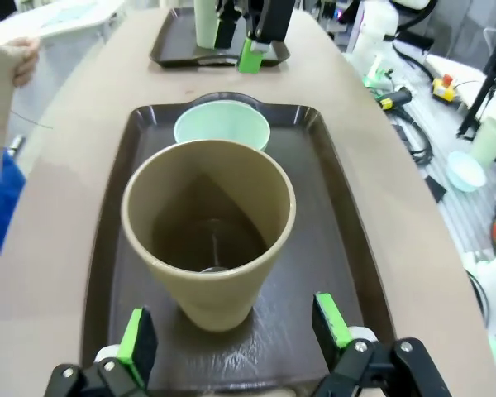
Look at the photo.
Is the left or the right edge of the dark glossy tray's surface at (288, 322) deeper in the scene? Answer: right
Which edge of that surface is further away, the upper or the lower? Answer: upper
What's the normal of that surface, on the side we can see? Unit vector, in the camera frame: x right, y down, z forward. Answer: (0.07, -0.62, -0.78)
